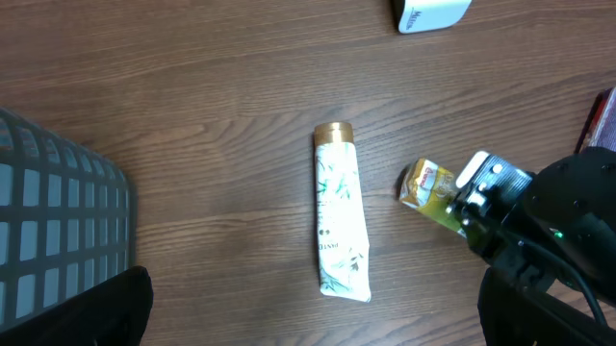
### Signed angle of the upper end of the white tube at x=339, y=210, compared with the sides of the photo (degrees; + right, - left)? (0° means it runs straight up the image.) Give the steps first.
Ends: upper x=331, y=123; lower x=348, y=302
Result: -6

